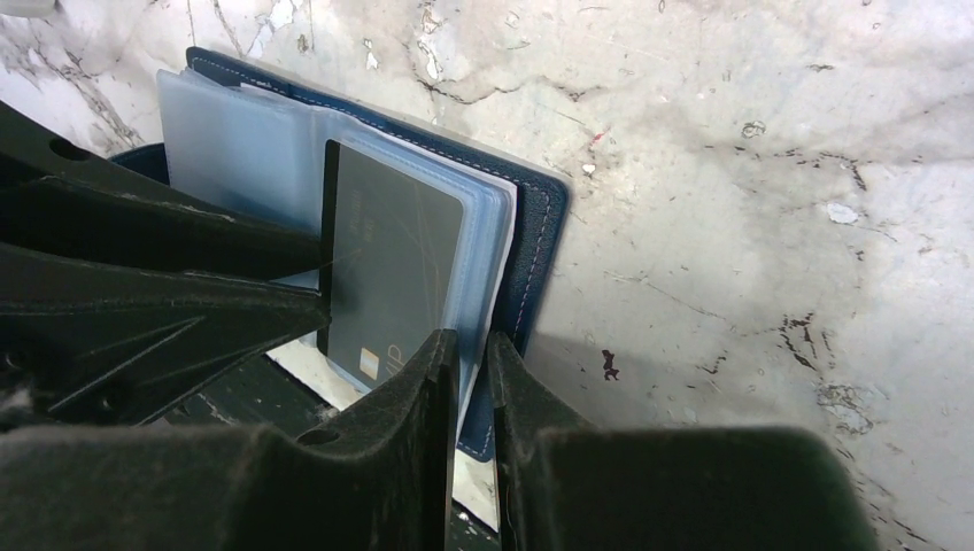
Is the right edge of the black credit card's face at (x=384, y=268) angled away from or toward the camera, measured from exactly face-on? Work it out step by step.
Normal (right, down, forward): x=-0.53, y=0.33, z=-0.78
Result: toward the camera
